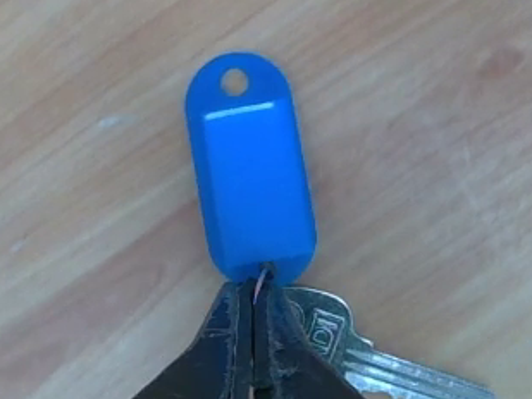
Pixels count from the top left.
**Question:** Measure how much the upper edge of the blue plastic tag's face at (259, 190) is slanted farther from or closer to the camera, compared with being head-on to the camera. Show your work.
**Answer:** Normal (right, down, forward): (0.01, 0.03, -1.00)
Result: 1° closer

